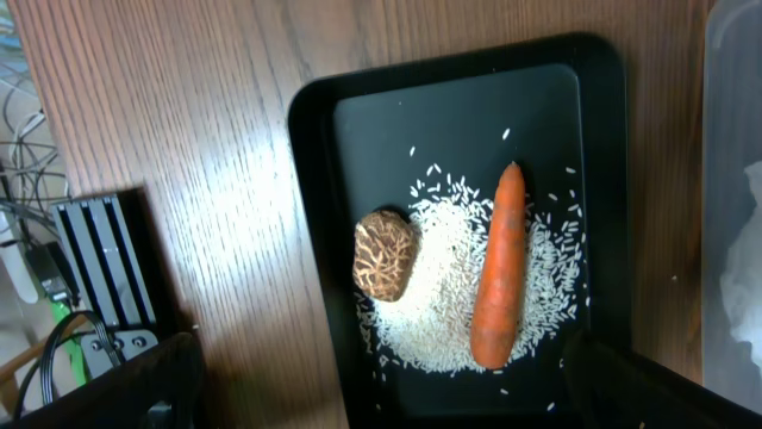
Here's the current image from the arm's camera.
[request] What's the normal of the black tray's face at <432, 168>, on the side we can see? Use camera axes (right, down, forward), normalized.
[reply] (-0.14, 0.24, -0.96)
